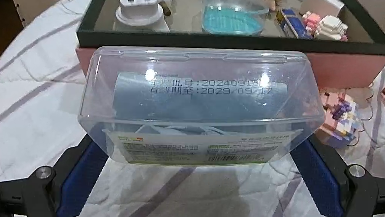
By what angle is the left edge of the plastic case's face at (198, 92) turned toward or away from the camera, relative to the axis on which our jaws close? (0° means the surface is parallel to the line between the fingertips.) 4 degrees toward.
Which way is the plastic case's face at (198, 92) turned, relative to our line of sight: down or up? Up.
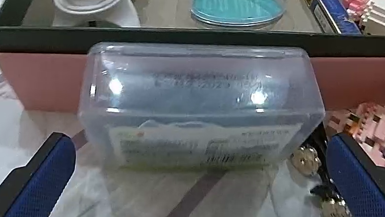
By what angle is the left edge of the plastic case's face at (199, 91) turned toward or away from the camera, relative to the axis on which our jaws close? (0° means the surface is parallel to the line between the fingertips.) 6 degrees toward.
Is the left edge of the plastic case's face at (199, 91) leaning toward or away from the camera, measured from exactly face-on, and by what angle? 7 degrees toward.
